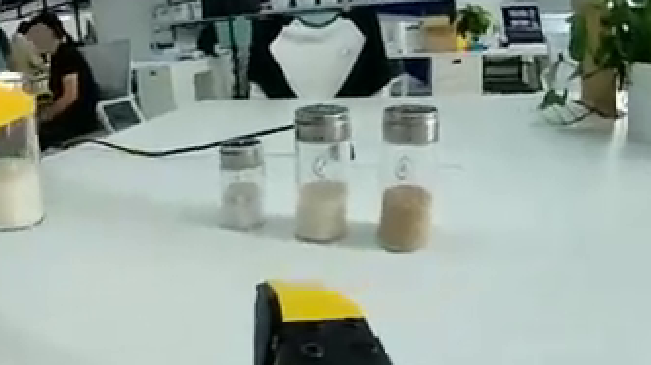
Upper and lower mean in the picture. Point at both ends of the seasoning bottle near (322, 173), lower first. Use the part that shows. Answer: (321, 241) and (320, 105)
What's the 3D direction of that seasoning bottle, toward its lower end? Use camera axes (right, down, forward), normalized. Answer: x=0.02, y=0.94, z=0.34
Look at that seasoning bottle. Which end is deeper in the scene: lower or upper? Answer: lower
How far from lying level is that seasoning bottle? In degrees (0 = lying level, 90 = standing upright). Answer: 89°
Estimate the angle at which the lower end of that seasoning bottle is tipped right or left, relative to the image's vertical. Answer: 0°
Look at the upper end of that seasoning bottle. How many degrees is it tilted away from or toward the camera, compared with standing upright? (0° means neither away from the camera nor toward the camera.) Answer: 0°
